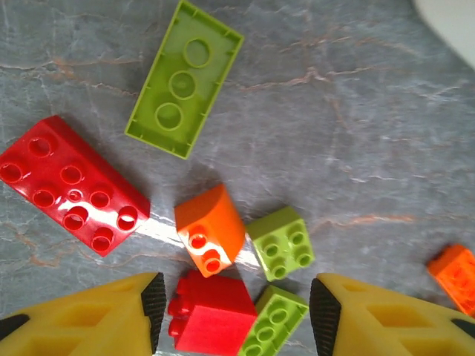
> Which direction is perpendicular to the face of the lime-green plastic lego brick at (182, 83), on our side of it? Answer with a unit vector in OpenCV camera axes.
x=0.24, y=0.32, z=-0.92
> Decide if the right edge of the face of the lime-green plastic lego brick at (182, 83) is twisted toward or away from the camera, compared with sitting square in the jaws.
away
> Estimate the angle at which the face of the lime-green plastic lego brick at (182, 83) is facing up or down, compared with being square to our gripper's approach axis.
up by 6 degrees
